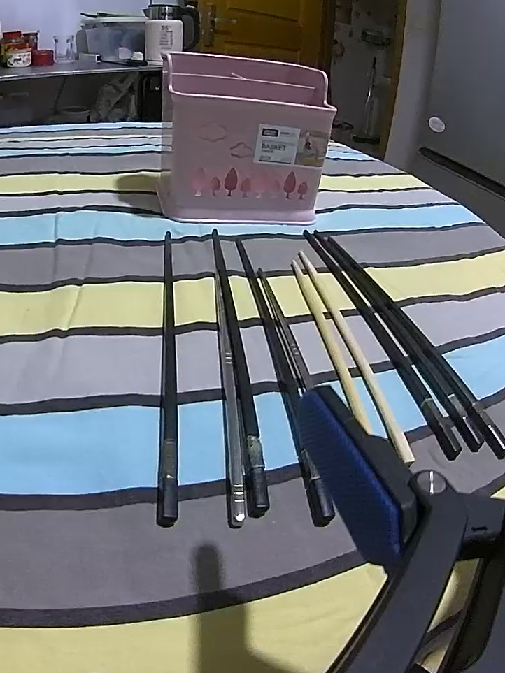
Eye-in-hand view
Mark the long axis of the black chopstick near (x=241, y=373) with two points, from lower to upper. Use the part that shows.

(x=262, y=515) and (x=212, y=231)

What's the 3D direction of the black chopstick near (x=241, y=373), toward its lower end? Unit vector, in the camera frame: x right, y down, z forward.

[0.16, 0.67, -0.73]

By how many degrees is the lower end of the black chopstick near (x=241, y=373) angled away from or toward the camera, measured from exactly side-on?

Toward the camera by 48 degrees

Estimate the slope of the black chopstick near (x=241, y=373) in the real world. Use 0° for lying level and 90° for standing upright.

0 degrees

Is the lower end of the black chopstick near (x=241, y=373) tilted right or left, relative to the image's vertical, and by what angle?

Right by 10 degrees

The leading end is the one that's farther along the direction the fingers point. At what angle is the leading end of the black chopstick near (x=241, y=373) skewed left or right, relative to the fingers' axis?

Right by 5 degrees

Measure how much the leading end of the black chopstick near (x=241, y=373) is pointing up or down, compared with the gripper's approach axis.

Up by 18 degrees

